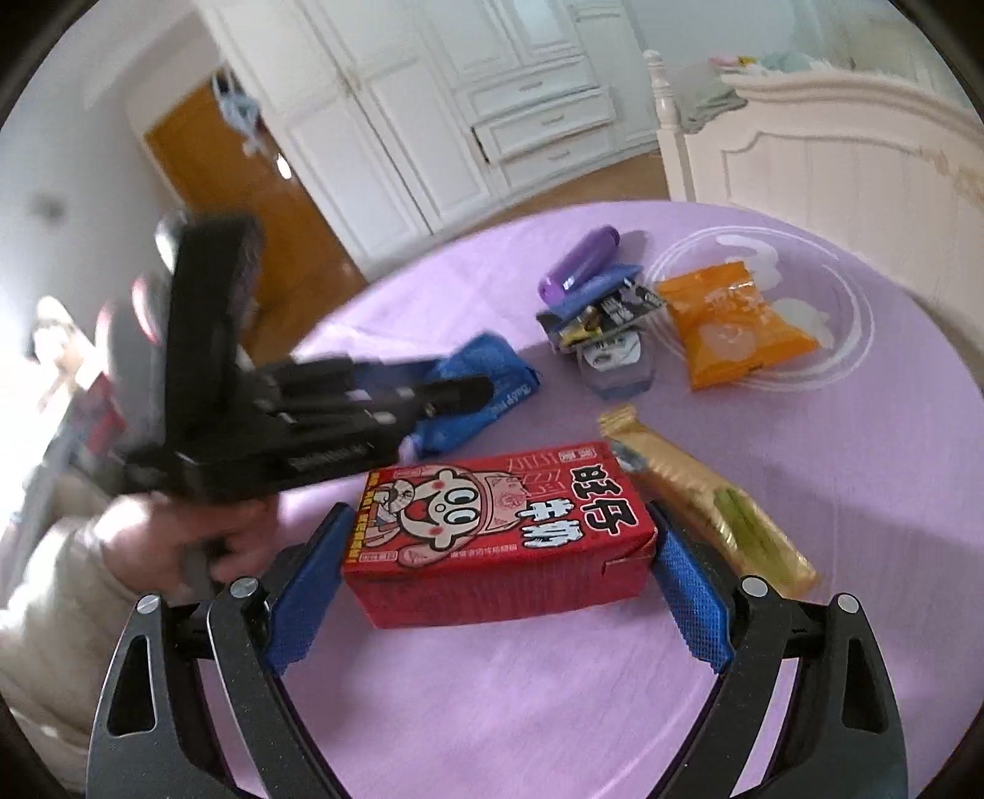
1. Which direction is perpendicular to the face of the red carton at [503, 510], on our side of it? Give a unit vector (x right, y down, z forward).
(-0.08, -0.88, -0.48)
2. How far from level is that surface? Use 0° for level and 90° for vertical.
24°
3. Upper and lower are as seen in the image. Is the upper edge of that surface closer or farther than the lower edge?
farther
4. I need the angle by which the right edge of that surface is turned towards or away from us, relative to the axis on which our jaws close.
towards by 5°
